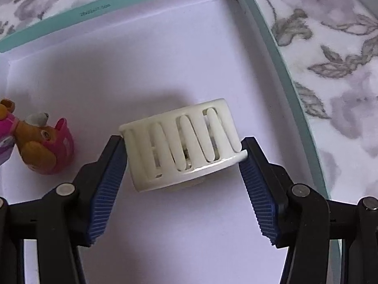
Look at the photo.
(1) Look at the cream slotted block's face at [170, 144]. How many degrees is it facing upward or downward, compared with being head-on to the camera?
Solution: 10° up.
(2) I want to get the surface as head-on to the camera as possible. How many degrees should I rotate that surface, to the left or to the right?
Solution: Turn it 7° right.
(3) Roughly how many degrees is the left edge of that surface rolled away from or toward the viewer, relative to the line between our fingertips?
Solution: 5° away.
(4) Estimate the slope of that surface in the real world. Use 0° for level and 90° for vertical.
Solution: 4°.
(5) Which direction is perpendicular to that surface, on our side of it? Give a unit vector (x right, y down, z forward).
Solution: [-0.05, -0.19, -0.98]
